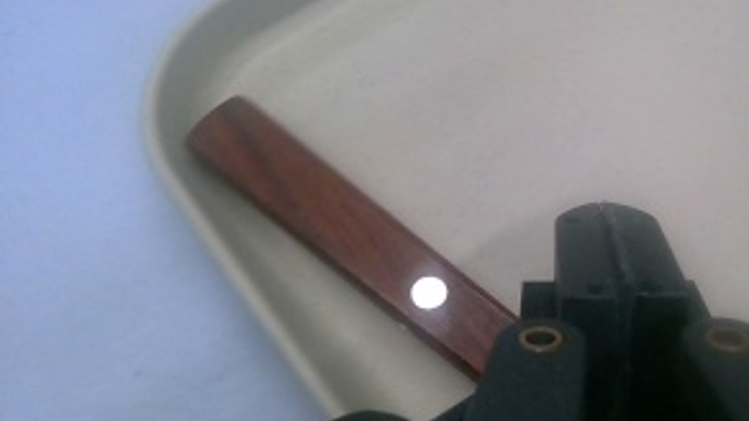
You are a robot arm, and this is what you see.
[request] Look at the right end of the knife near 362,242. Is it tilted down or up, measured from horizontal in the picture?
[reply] Down
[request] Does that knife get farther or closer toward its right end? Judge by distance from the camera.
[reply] Closer
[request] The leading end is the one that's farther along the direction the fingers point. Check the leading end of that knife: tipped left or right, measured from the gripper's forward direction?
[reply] Left
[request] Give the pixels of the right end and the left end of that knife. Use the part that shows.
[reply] 499,351 and 205,115
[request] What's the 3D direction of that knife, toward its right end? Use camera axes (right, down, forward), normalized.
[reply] (0.71, 0.58, -0.41)
